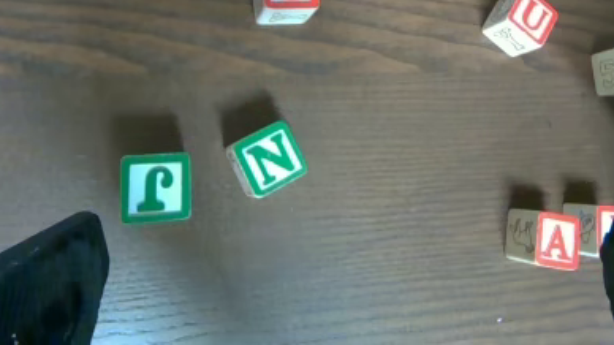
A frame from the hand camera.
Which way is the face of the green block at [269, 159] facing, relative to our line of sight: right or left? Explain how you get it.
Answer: Normal (right, down, forward): (0.25, -0.01, -0.97)
Result: right
